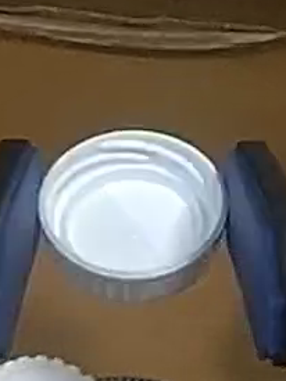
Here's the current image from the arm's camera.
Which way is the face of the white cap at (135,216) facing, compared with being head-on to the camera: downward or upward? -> upward
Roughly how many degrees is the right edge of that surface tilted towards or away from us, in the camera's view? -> 1° away from us
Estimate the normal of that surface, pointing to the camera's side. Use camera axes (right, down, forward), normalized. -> x=0.02, y=-0.43, z=-0.90
